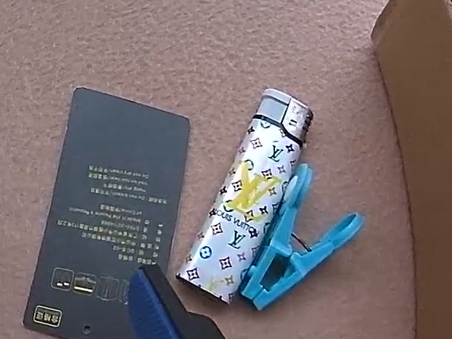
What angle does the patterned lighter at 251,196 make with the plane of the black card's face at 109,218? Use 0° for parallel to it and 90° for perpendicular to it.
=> 0 degrees
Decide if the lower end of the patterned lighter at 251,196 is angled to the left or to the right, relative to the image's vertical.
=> Left
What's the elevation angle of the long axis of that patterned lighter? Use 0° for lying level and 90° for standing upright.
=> 0 degrees
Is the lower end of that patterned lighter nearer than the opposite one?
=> Yes
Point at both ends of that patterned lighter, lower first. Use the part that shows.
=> 201,292 and 292,97
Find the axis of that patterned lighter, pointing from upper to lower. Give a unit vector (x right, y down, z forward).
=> (-0.43, 0.85, -0.32)
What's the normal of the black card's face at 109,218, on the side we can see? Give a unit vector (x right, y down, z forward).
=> (0.15, -0.28, -0.95)
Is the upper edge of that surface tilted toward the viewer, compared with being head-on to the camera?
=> No
